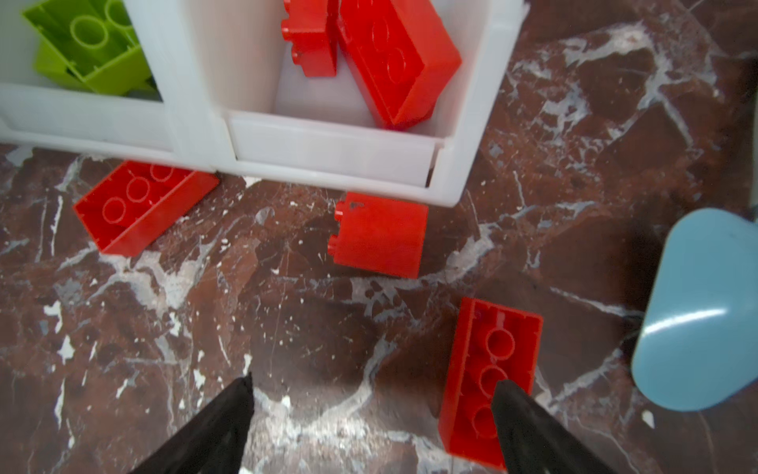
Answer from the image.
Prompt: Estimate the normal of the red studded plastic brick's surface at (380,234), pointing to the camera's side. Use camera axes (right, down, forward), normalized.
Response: (-0.02, -0.14, -0.99)

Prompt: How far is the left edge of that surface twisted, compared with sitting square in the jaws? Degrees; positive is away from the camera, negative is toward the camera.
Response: 4

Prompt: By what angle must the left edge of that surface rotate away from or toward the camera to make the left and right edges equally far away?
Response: Turn it 1 deg toward the camera

